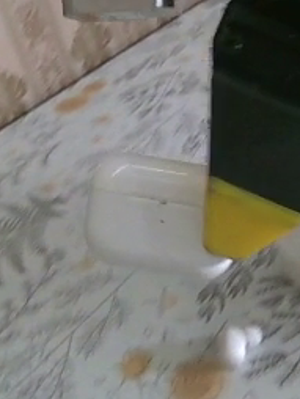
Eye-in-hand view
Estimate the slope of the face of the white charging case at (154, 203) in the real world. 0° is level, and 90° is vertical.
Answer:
81 deg
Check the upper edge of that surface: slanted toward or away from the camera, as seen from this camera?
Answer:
toward
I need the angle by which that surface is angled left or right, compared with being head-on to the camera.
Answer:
left by 12 deg
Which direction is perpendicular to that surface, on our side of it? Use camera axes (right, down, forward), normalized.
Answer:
[-0.19, 0.45, -0.87]
